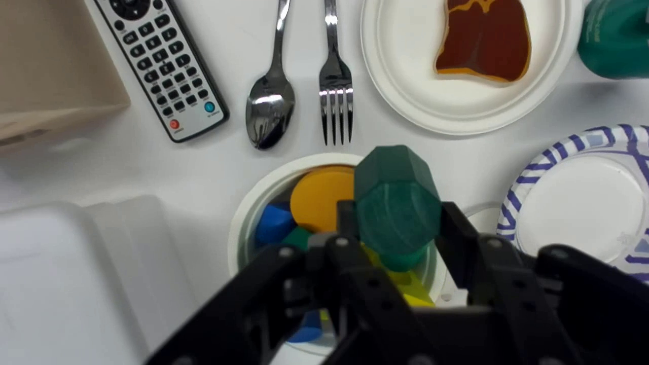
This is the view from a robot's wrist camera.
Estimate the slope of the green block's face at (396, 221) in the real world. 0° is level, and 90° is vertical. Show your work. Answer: Normal (right, down, forward): (-0.06, 0.30, -0.95)
Up: (-0.08, 0.24, -0.97)
Result: 3°
